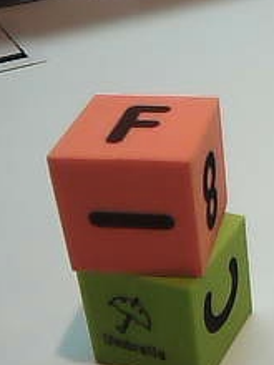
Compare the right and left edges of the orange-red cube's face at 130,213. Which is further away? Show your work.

Normal (right, down, forward): [-0.28, 0.51, -0.81]
Result: left

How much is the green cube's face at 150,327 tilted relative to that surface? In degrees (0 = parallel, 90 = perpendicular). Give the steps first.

Normal (right, down, forward): [-0.51, 0.50, -0.70]
Other normal: [-0.28, 0.51, -0.81]
Result: 15°

